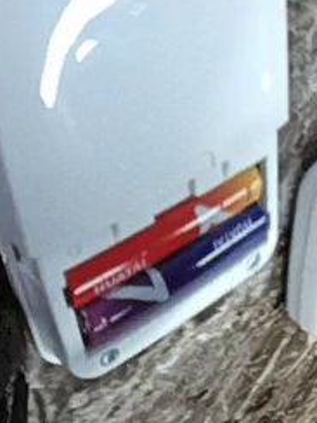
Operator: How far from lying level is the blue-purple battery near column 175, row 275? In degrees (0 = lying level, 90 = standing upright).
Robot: 2 degrees
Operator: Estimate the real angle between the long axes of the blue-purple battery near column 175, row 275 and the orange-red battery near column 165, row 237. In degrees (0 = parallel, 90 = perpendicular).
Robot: 1 degree
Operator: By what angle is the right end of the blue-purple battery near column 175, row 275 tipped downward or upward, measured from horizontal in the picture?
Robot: Up by 31 degrees
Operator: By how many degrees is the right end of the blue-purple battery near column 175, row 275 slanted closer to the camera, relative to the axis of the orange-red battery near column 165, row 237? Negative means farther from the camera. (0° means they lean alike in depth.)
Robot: -1
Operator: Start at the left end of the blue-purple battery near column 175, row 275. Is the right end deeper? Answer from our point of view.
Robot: Yes
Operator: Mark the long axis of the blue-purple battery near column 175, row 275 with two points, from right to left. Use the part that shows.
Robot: column 268, row 216 and column 78, row 330
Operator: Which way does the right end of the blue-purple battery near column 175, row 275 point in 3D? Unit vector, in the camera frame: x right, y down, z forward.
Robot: x=0.79, y=-0.44, z=0.42
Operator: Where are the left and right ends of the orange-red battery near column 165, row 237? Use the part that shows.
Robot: column 65, row 293 and column 263, row 177
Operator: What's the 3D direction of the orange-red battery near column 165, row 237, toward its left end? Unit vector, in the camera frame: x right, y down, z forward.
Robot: x=-0.79, y=0.45, z=-0.41
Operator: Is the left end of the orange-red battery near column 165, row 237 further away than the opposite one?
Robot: No
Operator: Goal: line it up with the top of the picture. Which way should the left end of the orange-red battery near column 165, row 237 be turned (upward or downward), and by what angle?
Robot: Turn it up by 31 degrees
